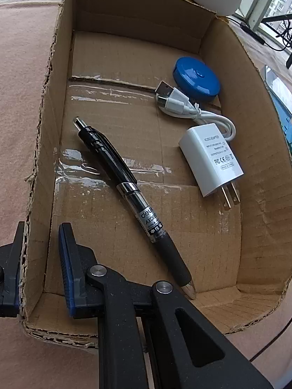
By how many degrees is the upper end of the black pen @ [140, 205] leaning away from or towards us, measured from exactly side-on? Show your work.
Ends: upper [77, 116]; lower [193, 299]
Axis, lower to upper (right, down, forward): (-0.56, -0.83, -0.05)
Result: 6 deg towards
